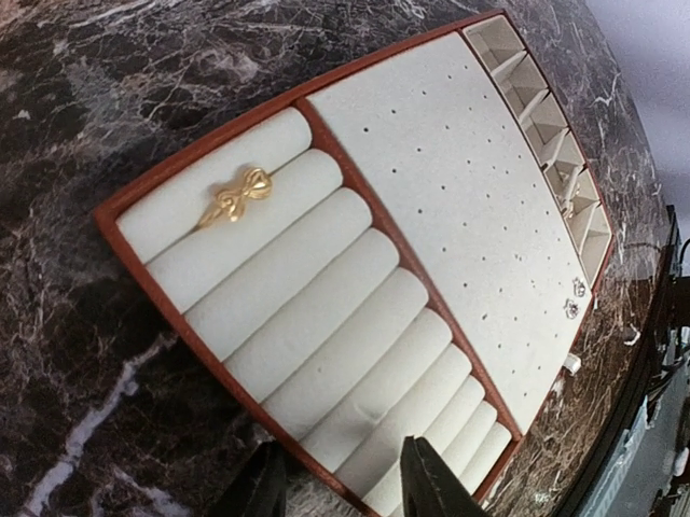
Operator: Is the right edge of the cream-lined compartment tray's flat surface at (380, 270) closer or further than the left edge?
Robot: Further.
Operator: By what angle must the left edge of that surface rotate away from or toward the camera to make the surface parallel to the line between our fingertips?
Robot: Turn it 28 degrees away from the camera.
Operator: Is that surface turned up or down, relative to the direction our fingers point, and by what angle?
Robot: 28 degrees up.
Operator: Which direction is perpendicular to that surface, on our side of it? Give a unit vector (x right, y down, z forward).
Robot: (0.48, -0.08, -0.88)
